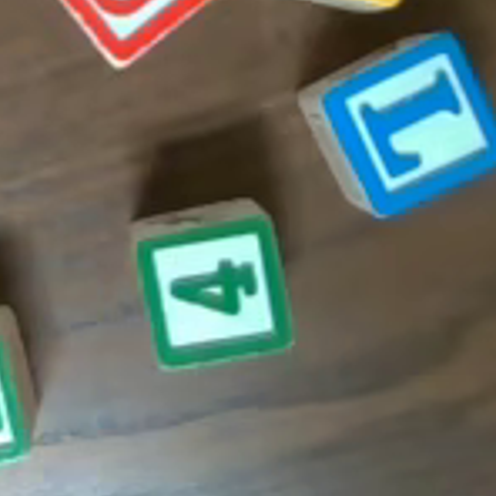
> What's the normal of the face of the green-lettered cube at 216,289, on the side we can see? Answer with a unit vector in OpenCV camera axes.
(0.10, 0.14, -0.98)
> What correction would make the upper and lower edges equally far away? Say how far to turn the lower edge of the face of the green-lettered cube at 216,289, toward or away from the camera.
turn it 11° toward the camera
